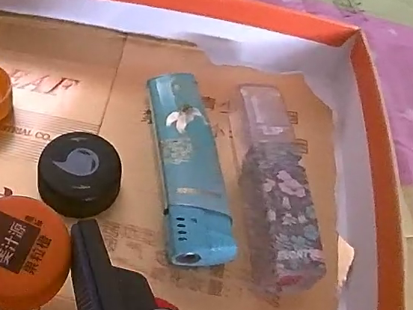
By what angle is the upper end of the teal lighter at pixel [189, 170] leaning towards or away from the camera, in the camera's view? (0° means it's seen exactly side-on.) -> 36° away.
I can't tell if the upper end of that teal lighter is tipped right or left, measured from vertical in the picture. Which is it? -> Left.
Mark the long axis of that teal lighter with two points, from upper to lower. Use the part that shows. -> [169, 73] and [204, 268]
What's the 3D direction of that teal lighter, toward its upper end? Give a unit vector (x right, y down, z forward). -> (-0.19, -0.79, 0.58)
